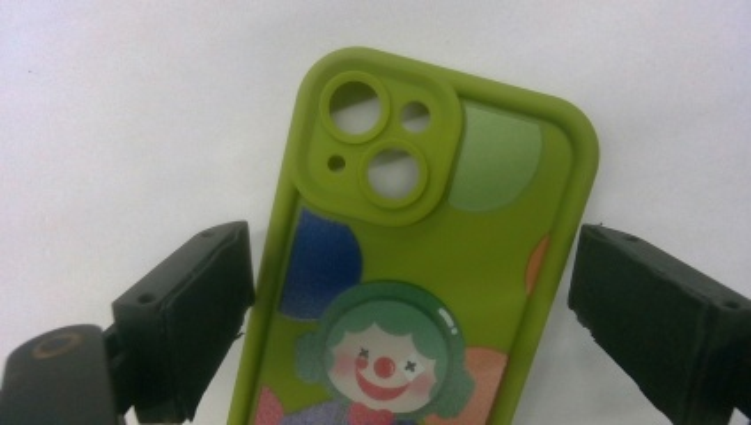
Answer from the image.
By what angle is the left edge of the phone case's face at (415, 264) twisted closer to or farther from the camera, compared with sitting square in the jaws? Farther by 3°.
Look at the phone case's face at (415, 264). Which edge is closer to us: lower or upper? Upper.
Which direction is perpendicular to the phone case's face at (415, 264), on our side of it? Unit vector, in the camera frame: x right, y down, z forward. x=-0.04, y=0.14, z=-0.99
